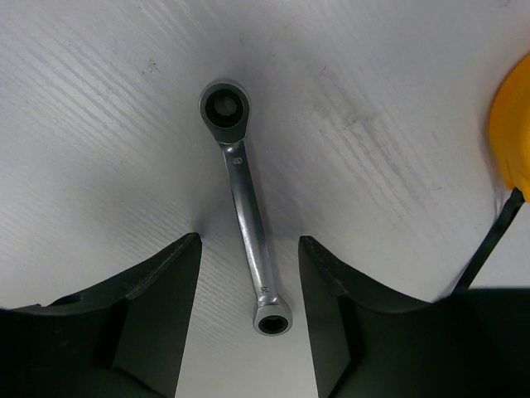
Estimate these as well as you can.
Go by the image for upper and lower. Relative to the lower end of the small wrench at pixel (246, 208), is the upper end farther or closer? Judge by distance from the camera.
closer

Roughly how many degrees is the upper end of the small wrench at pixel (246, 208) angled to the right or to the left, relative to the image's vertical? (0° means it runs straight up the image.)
left by 13°

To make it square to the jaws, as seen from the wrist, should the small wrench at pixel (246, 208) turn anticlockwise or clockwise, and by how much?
turn it clockwise by 10°

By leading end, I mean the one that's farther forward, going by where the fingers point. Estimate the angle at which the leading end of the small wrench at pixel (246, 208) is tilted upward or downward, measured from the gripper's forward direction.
up by 71°

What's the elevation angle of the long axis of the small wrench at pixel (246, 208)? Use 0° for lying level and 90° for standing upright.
0°

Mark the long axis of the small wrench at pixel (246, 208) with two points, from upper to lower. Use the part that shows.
(218, 80) and (275, 335)

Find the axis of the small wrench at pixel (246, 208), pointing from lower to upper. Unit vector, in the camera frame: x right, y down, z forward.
x=-0.16, y=-0.85, z=-0.50

